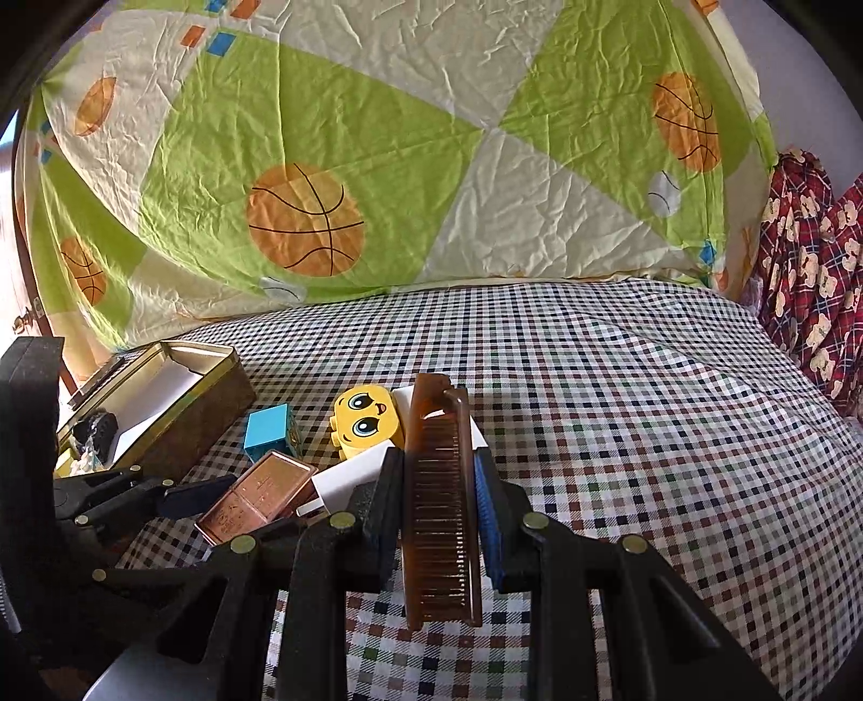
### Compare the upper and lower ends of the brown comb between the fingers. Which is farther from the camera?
The upper end

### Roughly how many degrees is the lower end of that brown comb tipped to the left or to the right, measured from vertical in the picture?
1° to the right

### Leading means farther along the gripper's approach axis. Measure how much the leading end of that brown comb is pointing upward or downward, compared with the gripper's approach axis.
35° upward

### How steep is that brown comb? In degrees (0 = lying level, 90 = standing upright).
16°

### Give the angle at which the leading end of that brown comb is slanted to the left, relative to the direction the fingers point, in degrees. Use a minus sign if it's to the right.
0

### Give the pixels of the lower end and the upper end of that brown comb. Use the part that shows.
441,630 and 438,373

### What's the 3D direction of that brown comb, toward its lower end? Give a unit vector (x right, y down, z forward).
x=0.00, y=0.73, z=-0.69

